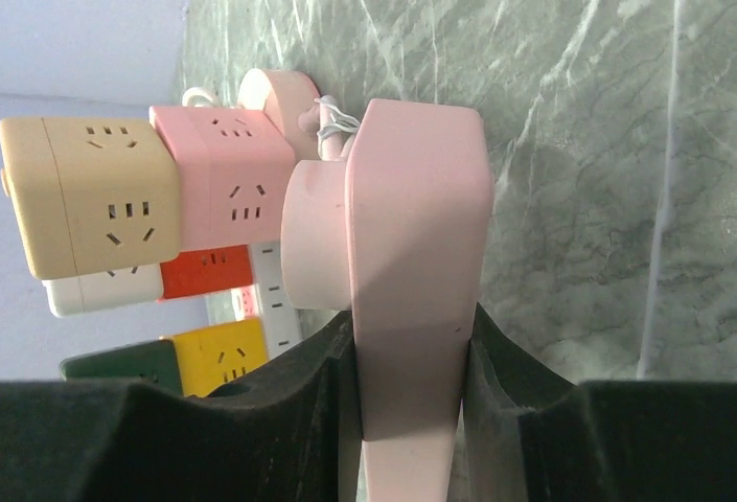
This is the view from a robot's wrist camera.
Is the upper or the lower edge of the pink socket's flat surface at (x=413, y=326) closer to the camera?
Upper

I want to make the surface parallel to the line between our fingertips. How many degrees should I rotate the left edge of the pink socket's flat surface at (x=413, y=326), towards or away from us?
Turn it away from us by 1 deg

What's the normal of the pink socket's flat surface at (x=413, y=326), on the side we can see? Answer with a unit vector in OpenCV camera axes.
x=-0.11, y=0.59, z=-0.80

